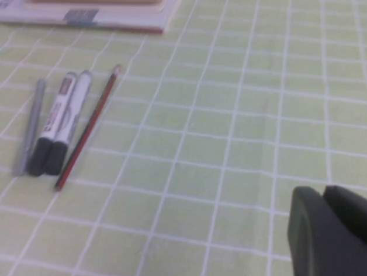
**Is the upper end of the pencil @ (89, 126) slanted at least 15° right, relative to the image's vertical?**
yes

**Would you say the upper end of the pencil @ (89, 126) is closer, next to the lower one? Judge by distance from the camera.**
no

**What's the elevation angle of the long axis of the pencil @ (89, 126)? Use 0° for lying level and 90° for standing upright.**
0°

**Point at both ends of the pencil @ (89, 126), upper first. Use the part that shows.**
(120, 64) and (56, 190)

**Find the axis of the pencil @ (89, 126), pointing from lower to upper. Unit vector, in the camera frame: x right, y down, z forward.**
(0.17, -0.71, 0.69)

